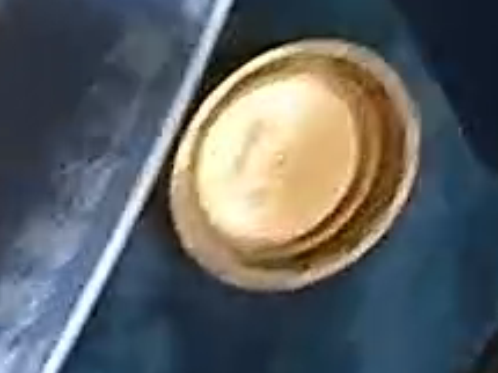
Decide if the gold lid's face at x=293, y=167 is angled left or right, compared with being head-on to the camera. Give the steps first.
Normal (right, down, forward): x=0.42, y=0.19, z=-0.89
Result: right

